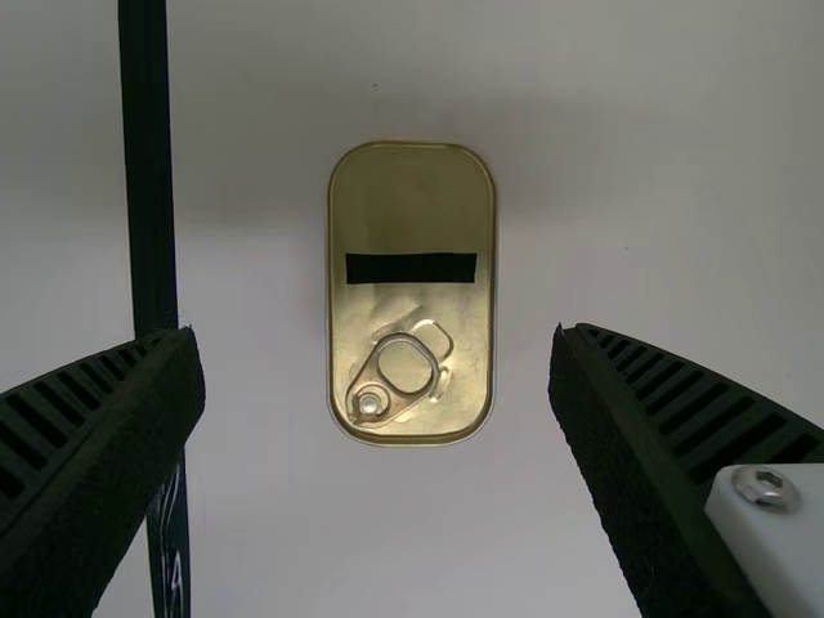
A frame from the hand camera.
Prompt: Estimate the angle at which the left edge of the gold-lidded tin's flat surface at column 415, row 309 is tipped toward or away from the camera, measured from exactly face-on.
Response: 2° toward the camera

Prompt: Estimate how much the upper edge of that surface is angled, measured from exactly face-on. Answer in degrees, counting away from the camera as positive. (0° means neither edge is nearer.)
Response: -5

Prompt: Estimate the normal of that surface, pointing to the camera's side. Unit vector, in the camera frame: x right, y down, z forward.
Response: x=0.03, y=0.09, z=-1.00

